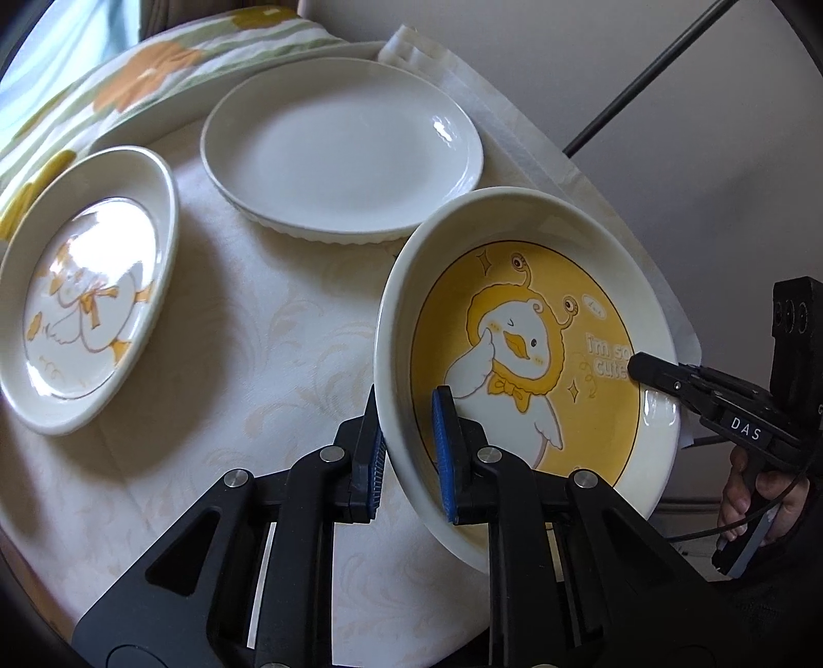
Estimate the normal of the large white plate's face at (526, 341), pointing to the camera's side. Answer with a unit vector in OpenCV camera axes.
[0.29, -0.24, -0.93]
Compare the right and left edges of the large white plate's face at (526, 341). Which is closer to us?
the left edge
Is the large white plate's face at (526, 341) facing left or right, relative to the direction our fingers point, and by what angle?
19° right
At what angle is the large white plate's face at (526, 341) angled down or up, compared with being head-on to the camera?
16° up
